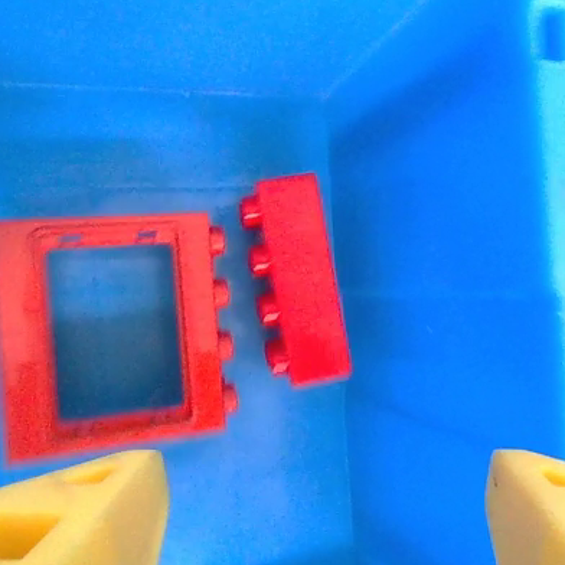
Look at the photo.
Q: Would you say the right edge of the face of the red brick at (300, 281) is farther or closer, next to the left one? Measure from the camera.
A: Farther.
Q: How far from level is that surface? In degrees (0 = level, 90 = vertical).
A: 8°.
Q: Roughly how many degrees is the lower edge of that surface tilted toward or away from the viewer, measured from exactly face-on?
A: Toward the viewer by 2°.
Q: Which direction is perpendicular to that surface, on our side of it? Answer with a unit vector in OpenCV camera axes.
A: x=0.15, y=-0.03, z=-0.99
